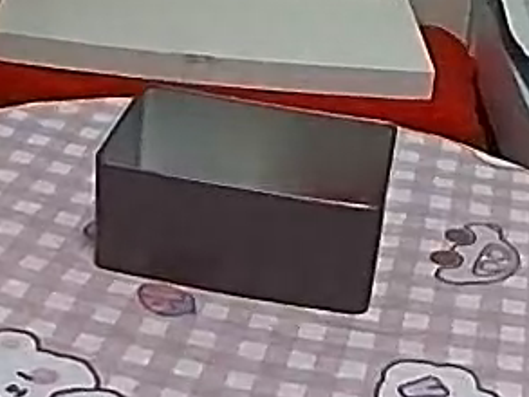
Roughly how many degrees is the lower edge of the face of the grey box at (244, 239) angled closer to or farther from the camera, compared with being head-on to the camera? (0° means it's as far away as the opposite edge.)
farther by 33 degrees
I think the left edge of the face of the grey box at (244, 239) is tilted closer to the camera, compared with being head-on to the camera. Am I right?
no
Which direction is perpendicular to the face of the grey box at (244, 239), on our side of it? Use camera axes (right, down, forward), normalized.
[-0.17, 0.51, -0.84]
